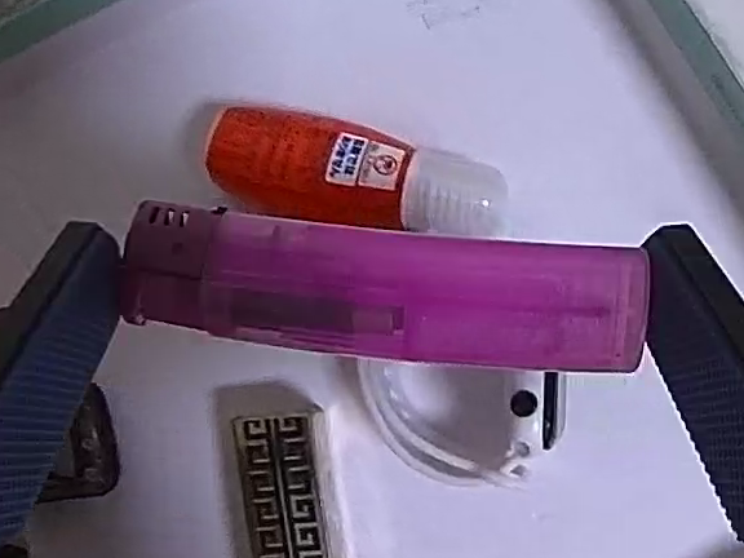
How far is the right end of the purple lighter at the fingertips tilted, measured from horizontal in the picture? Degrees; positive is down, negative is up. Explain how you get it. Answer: Ends: right (647, 318); left (123, 257)
Result: 7
